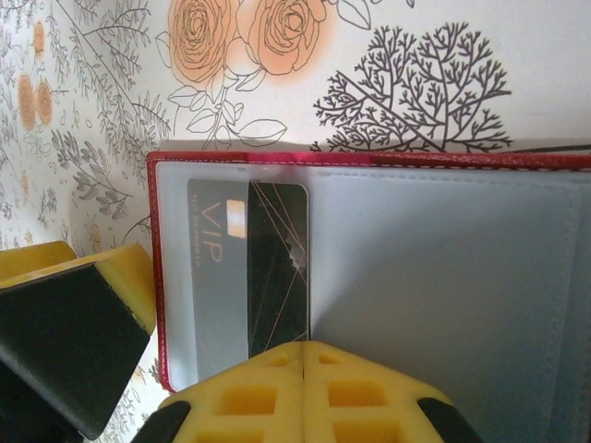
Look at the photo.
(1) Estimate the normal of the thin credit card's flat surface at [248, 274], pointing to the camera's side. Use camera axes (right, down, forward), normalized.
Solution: [-0.60, 0.13, -0.79]
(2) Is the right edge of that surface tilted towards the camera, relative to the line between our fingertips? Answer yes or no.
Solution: Yes.
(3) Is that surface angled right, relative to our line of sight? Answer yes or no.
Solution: No.
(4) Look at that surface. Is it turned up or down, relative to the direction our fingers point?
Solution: Up.
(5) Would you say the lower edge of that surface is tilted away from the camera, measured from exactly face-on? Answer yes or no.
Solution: Yes.
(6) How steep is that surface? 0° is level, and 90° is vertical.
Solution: 4 degrees.
